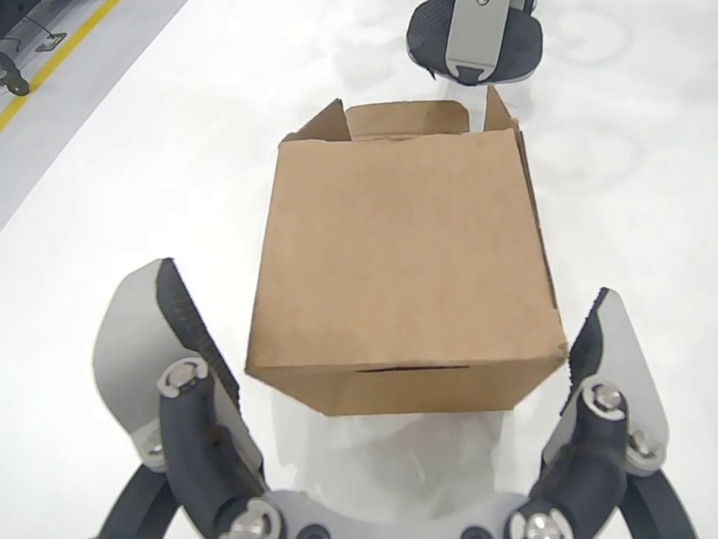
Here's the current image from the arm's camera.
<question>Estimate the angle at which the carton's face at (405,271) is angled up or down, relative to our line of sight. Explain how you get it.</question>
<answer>Normal (right, down, forward): x=-0.16, y=-0.42, z=-0.90
Result: Up by 24°.</answer>
